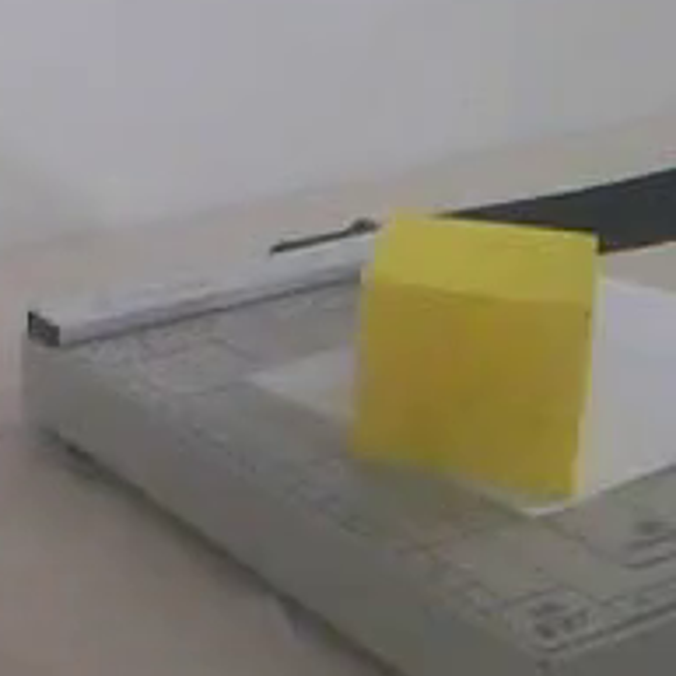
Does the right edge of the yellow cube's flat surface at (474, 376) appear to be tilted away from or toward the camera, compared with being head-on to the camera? toward
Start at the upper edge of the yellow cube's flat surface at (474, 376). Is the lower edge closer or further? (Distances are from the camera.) further
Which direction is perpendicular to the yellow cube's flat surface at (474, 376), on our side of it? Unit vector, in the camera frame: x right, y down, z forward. x=-0.30, y=0.44, z=-0.85
